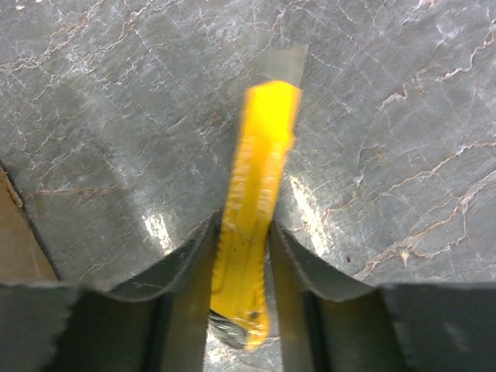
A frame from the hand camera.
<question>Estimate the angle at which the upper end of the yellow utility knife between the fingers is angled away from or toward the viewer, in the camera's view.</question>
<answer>Toward by 2°</answer>
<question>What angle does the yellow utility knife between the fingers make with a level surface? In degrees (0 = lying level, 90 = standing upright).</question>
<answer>2°</answer>
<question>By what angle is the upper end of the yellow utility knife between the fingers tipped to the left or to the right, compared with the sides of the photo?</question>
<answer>Right by 10°</answer>
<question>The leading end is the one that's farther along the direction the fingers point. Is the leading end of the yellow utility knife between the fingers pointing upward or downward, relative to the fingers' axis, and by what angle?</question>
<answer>Up by 41°</answer>
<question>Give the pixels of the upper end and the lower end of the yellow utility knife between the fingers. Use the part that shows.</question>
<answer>(281, 42) and (227, 345)</answer>
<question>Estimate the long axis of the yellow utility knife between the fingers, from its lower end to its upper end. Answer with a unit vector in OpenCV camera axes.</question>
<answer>(0.18, -0.98, -0.01)</answer>
